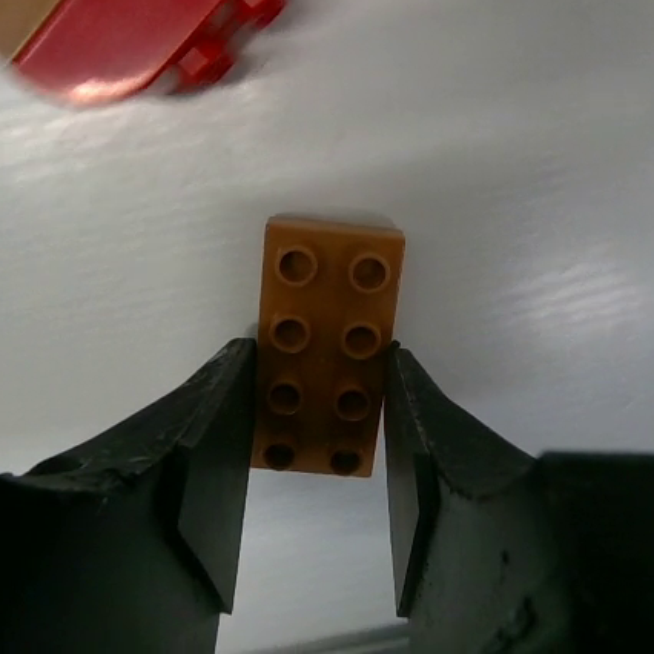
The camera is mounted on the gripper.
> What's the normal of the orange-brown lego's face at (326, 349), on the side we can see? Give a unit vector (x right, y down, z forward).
(-0.01, 0.31, -0.95)
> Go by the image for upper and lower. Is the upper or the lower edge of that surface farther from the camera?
Lower.
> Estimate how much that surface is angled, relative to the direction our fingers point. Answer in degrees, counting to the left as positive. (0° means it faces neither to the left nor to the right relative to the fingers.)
-1
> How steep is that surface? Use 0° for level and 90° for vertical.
4 deg.
